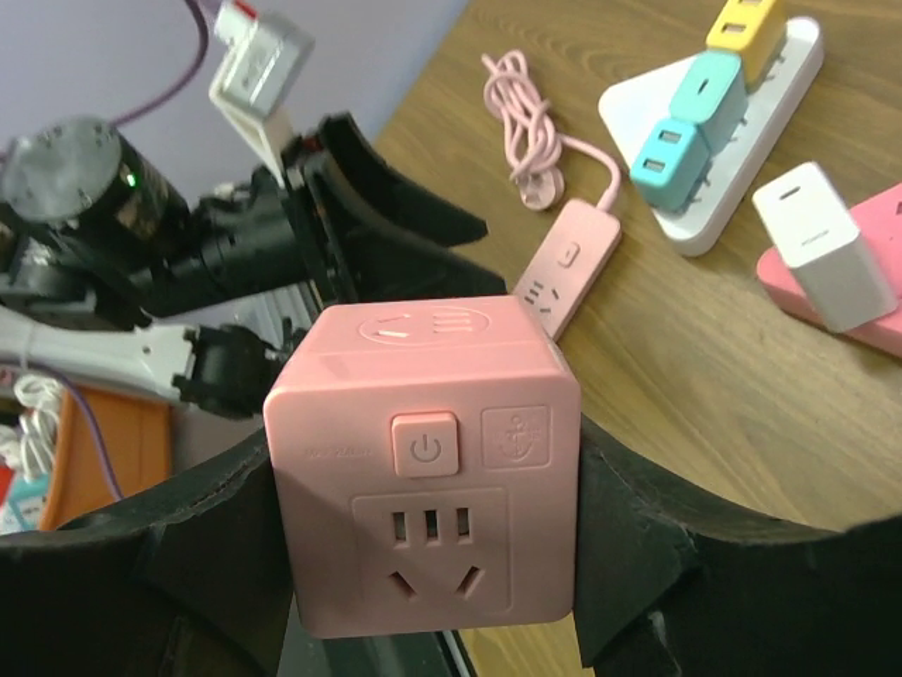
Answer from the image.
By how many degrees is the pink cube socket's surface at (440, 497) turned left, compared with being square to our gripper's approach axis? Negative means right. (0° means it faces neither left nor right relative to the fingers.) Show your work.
Normal (right, down, forward): [0.03, 0.22, -0.97]
Fingers: [0.00, -0.76, 0.65]
Result: -3
